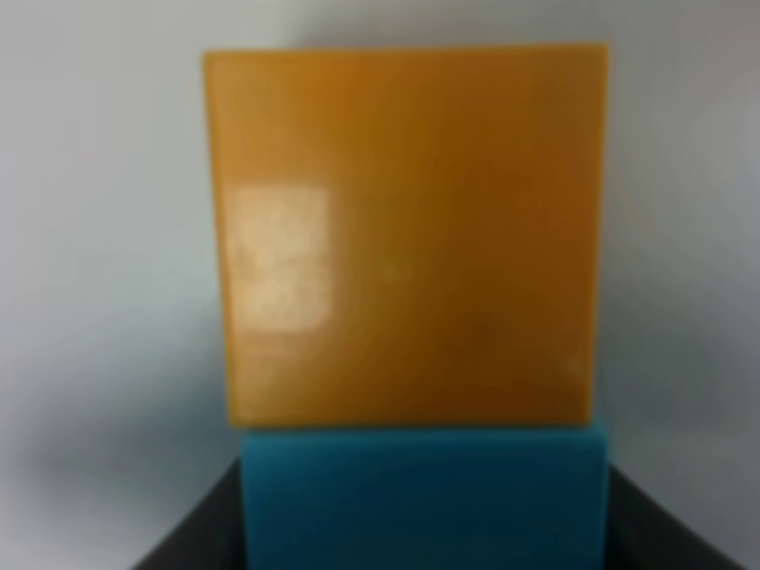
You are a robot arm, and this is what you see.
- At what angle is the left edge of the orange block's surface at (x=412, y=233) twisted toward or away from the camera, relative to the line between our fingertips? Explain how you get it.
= Normal (right, down, forward): x=-0.03, y=0.21, z=-0.98
Line between the fingertips: x=1.00, y=-0.01, z=0.00
Result: 2 deg away from the camera
